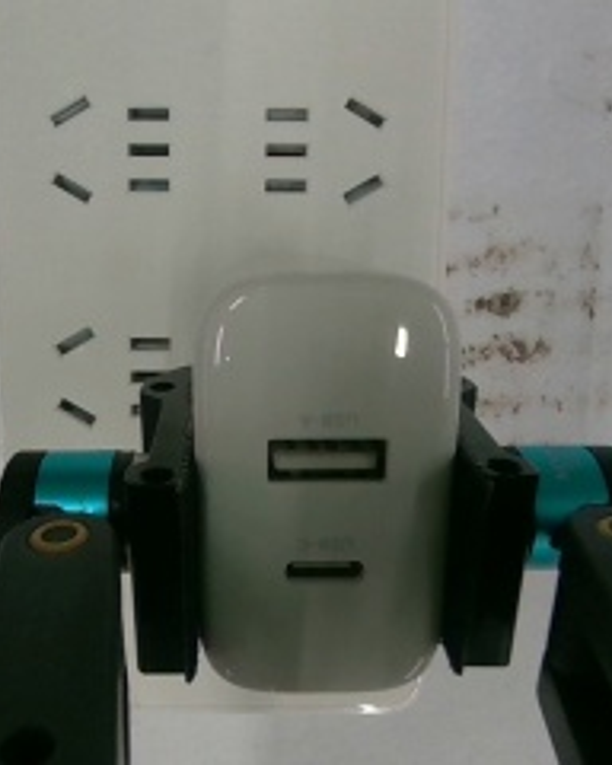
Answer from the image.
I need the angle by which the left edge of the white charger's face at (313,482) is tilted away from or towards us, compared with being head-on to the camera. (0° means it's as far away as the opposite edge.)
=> 6° towards.
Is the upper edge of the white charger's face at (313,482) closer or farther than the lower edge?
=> Closer.
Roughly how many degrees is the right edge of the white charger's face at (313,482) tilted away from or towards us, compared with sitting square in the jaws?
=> 2° towards.
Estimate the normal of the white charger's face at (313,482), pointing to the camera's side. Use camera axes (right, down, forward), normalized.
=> (0.09, 0.15, -0.98)
